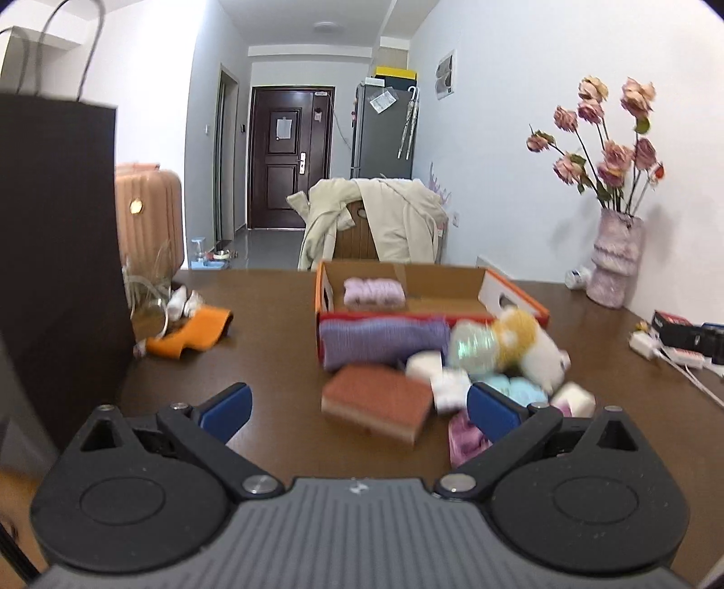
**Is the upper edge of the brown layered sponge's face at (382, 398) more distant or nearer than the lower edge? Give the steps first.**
Normal (right, down, forward): [0.07, -0.91, -0.40]
Result: More distant

